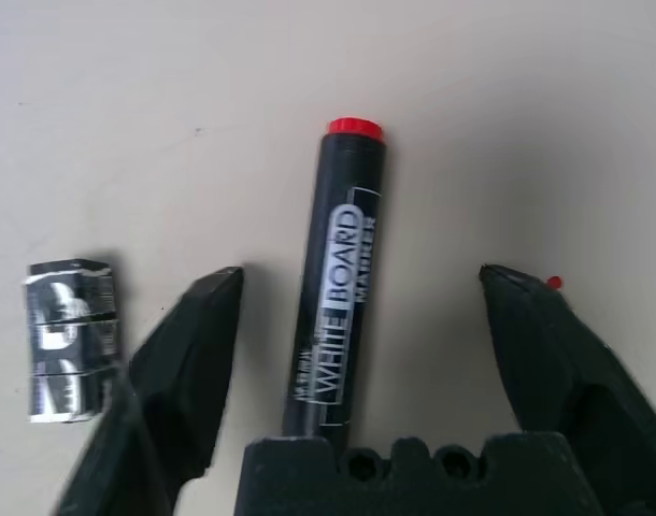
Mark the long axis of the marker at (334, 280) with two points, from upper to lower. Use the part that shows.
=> (357, 118) and (311, 448)
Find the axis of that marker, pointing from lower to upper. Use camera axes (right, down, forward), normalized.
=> (0.14, -0.99, 0.03)
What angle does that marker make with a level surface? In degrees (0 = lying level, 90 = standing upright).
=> 2°
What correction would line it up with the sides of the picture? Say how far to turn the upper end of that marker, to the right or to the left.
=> turn it 8° to the left
